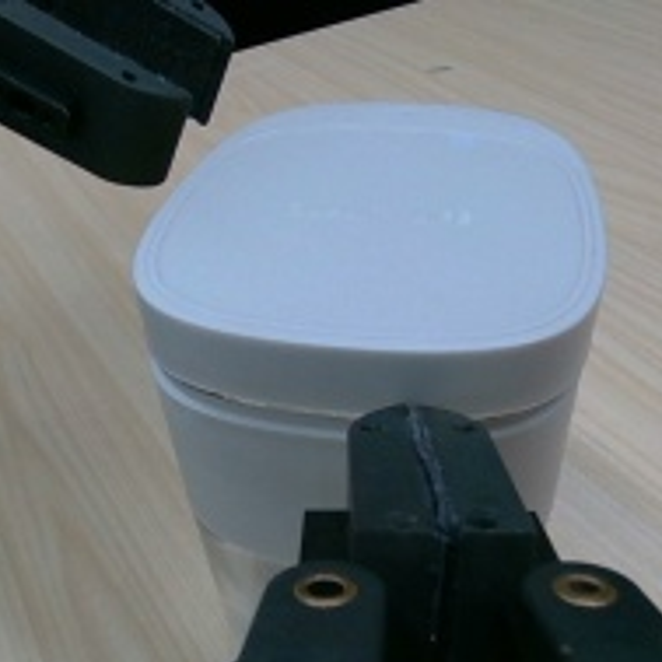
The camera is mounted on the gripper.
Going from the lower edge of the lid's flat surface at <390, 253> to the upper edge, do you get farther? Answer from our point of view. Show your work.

Normal (right, down, forward): (-0.07, -0.81, -0.59)
Result: Yes

